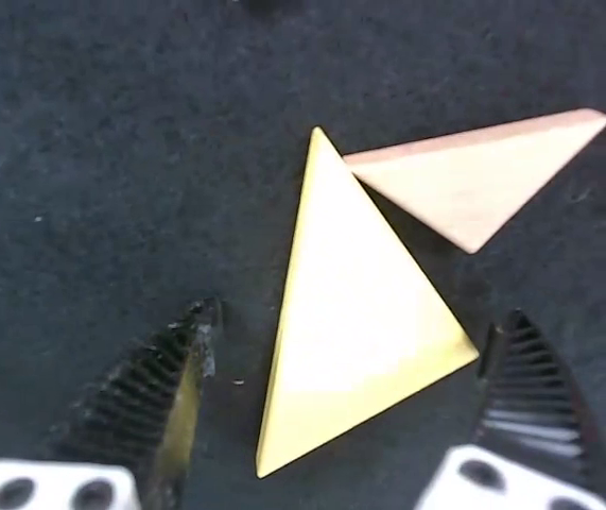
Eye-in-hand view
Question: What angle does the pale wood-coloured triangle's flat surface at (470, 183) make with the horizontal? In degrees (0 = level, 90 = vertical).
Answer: 3°.

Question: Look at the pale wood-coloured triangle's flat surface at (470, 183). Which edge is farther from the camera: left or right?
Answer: Right.

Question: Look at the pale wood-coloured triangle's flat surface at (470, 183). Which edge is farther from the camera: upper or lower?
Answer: Lower.

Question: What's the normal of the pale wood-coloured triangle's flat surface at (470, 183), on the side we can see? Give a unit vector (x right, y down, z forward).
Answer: [0.16, 0.43, -0.89]

